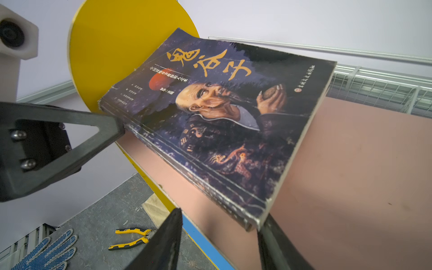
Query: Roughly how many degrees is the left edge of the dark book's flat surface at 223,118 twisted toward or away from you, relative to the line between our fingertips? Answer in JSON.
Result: {"direction": "away", "degrees": 13}
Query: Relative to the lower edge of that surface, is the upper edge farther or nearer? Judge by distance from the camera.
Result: Farther.
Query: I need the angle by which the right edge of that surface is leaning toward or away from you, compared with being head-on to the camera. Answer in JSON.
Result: {"direction": "toward", "degrees": 14}
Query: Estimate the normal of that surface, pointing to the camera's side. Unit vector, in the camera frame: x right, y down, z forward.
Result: [-0.23, -0.59, -0.78]
